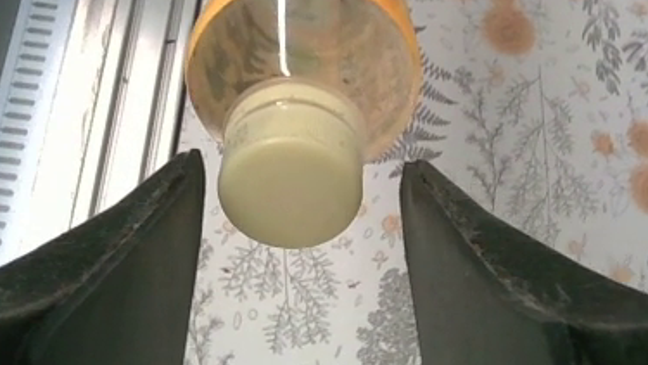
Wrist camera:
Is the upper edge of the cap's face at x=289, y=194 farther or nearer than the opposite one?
Nearer
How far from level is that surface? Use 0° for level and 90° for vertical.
50°
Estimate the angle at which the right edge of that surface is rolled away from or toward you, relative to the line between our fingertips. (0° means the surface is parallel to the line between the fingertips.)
1° away
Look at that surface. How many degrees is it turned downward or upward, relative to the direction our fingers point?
19° up
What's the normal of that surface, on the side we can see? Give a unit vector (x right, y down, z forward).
[0.03, 0.63, -0.78]
